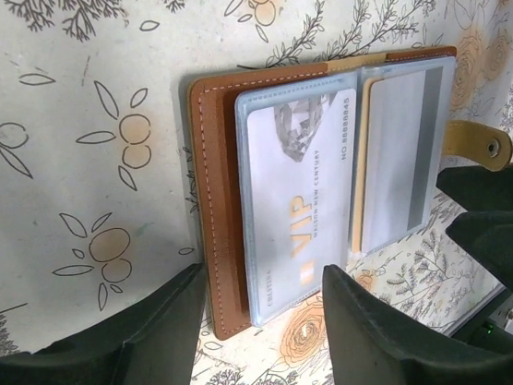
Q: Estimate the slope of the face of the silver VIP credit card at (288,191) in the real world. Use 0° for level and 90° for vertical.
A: 1 deg
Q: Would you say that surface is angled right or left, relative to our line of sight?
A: Right
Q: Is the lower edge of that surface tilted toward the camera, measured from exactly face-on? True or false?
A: False
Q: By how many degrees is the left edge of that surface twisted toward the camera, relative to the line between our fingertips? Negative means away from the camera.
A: 39
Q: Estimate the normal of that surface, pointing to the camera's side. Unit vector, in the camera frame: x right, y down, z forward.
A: (0.61, 0.30, -0.73)
